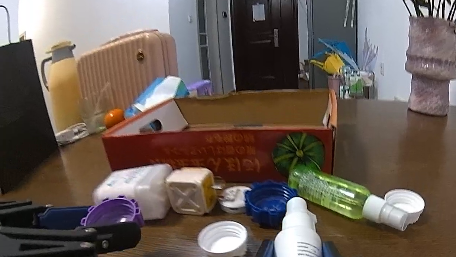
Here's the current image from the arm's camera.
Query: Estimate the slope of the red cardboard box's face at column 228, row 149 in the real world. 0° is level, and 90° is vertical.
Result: 88 deg
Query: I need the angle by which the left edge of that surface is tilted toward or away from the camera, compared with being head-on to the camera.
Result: Away from the camera by 20 deg
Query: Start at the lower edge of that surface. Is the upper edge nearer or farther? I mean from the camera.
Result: Nearer
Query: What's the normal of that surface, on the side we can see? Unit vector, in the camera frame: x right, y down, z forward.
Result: x=-0.32, y=0.35, z=-0.88
